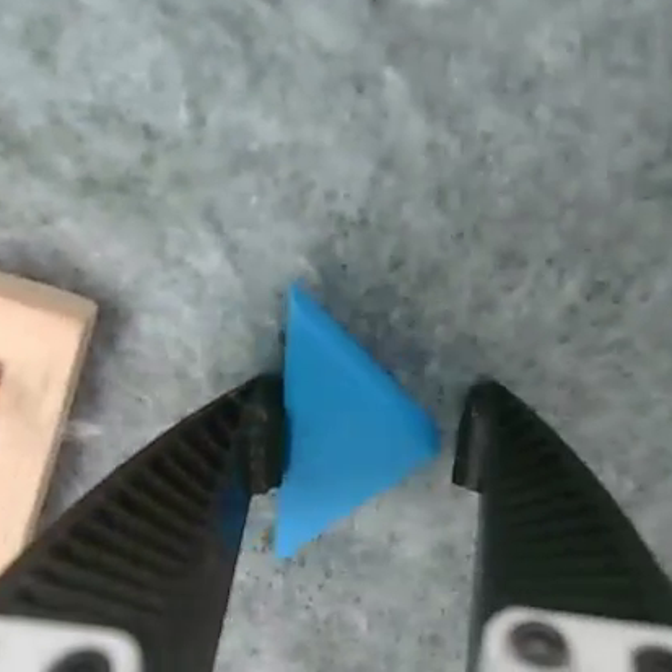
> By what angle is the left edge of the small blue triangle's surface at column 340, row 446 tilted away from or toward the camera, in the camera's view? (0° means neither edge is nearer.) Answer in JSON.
{"direction": "away", "degrees": 7}
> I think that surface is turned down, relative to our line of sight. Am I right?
Yes.
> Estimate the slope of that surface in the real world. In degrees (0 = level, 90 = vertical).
10°.
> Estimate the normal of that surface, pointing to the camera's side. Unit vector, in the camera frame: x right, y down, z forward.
x=-0.11, y=0.38, z=-0.92
